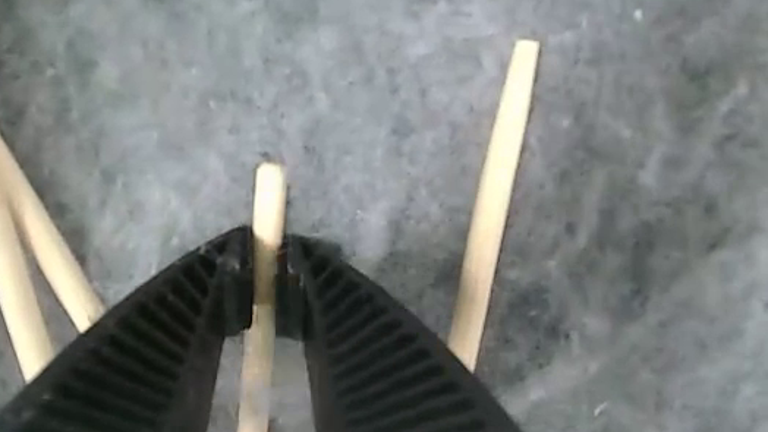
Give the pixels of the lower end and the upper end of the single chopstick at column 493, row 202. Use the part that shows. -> column 459, row 367 and column 528, row 39
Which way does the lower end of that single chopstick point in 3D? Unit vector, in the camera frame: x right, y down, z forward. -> (-0.19, 0.96, 0.19)
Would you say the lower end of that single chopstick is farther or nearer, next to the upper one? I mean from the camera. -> Farther.
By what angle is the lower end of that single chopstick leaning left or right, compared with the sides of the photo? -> 12° left.
